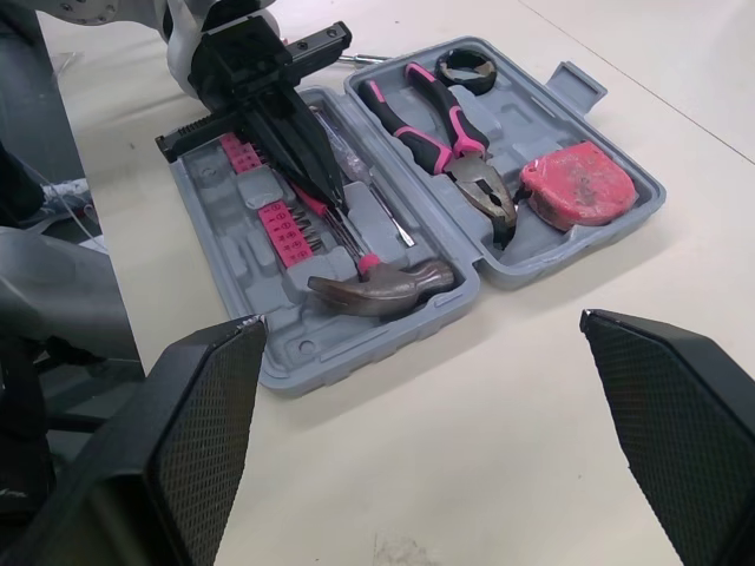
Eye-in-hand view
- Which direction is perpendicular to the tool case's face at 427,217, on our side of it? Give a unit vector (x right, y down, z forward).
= x=-0.05, y=-0.56, z=-0.83
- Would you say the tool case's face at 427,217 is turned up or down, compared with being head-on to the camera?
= Up
